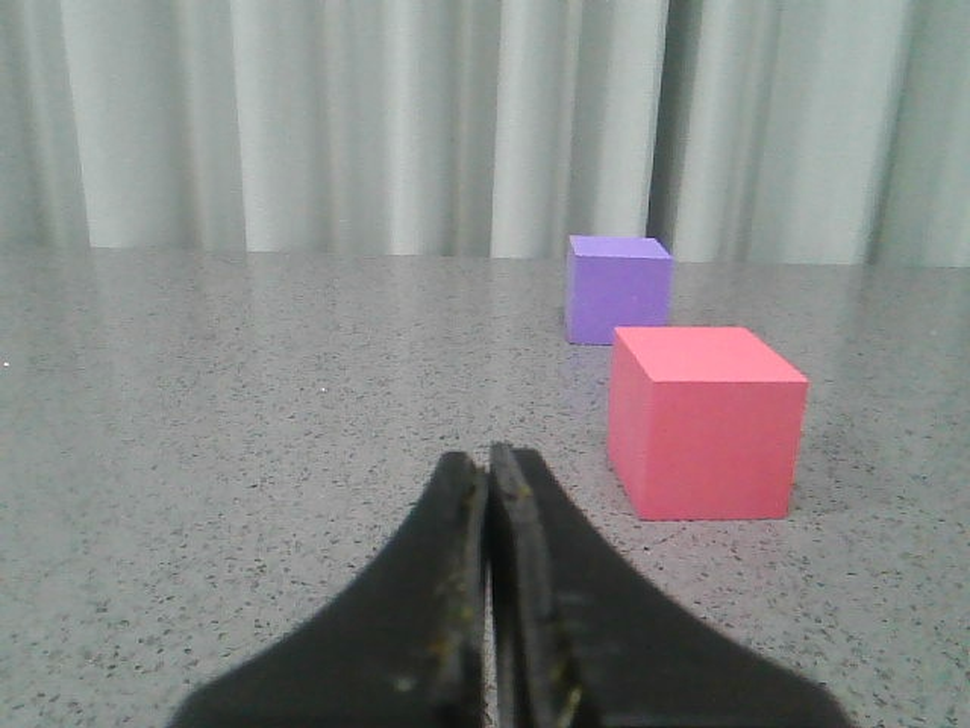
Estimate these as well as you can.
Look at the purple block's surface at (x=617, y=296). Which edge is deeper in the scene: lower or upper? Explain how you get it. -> Normal (right, down, forward): [-0.02, 0.40, -0.92]
Result: The lower edge.
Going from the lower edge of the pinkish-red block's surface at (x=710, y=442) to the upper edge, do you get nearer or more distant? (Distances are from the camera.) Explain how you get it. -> Normal (right, down, forward): [0.05, 0.39, -0.92]
Result: Nearer.
